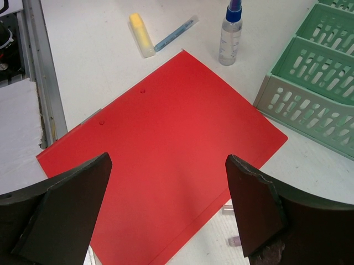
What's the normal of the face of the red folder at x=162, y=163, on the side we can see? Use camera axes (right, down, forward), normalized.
(-0.05, -0.39, -0.92)

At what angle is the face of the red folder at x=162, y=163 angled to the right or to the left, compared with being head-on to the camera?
7° left.

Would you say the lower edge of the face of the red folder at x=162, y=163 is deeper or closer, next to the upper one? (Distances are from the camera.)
Closer.

